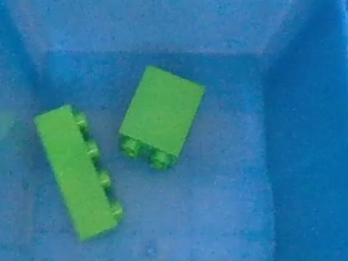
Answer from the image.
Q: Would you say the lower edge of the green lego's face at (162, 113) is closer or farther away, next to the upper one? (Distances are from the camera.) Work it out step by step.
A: Normal (right, down, forward): x=0.11, y=-0.28, z=-0.95
Result: closer
